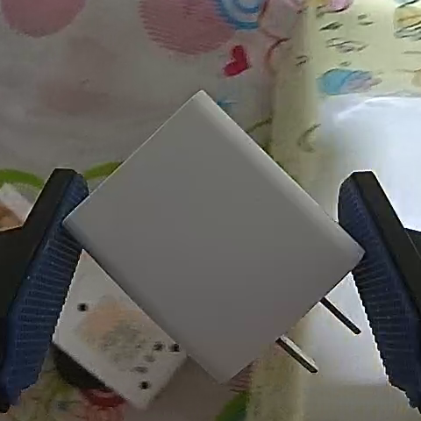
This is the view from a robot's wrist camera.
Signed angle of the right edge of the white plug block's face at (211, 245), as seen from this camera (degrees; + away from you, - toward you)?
-4
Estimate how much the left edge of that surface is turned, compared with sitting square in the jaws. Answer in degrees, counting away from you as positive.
4
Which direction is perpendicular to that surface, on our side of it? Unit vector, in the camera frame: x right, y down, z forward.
x=-0.07, y=0.06, z=-1.00
